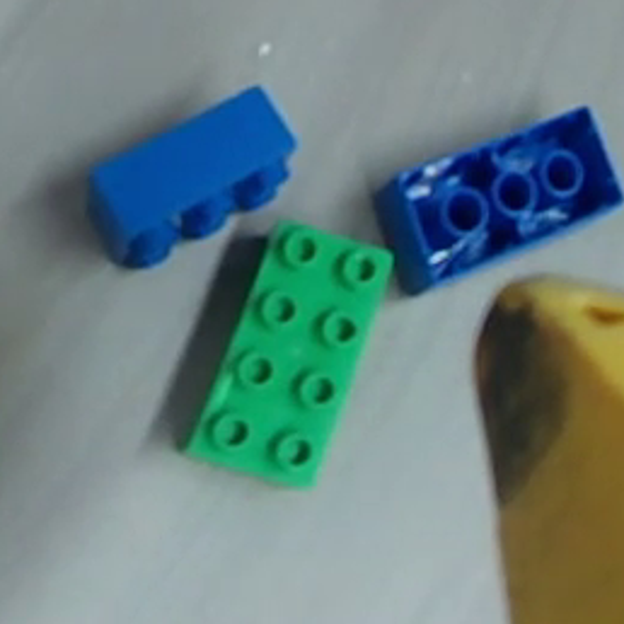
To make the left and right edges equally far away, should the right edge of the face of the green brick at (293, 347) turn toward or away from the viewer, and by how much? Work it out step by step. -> Normal (right, down, forward): (0.24, -0.17, -0.96)
Result: Turn it 13 degrees toward the viewer.
